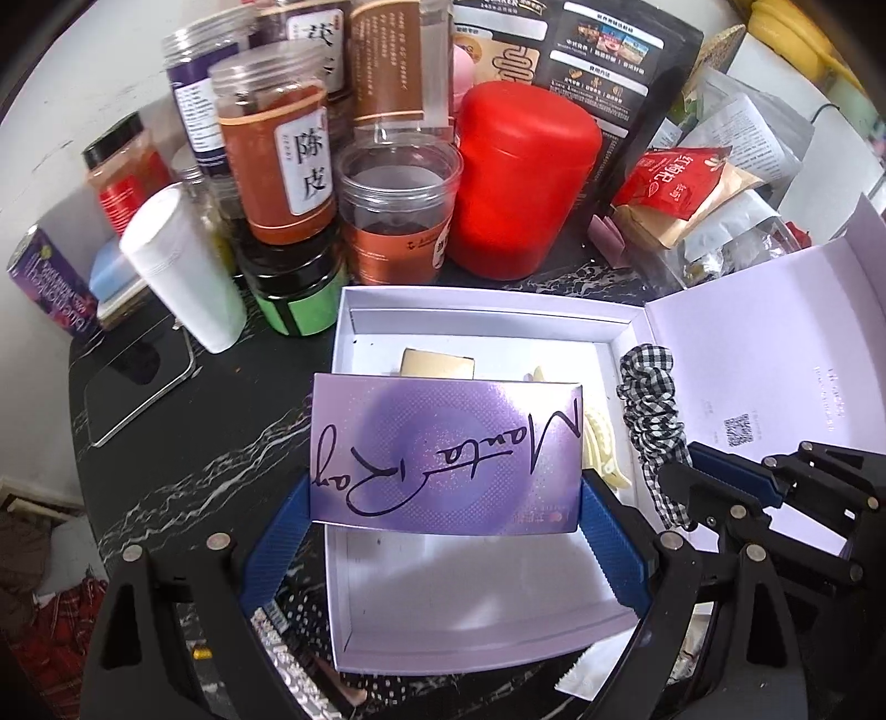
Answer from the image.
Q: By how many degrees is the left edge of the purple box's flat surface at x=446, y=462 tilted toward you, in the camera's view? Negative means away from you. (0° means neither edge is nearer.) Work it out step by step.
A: Normal (right, down, forward): (0.00, -0.22, -0.98)
Result: 0
